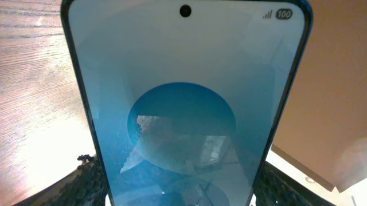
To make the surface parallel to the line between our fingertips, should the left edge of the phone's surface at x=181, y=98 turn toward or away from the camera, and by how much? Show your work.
Normal (right, down, forward): [-0.02, 0.45, -0.89]
Line between the fingertips: [1.00, 0.01, 0.00]
Result: turn it toward the camera by 1 deg
